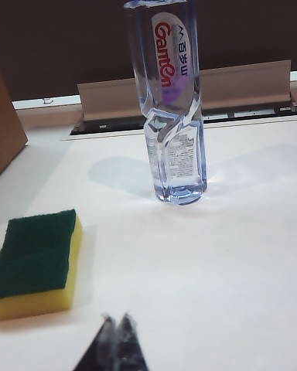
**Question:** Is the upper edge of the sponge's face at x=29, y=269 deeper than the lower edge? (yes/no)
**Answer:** yes

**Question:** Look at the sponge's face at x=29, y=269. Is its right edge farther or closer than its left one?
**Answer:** closer

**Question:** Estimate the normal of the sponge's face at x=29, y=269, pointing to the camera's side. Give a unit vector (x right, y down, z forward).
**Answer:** x=-0.12, y=-0.82, z=-0.56

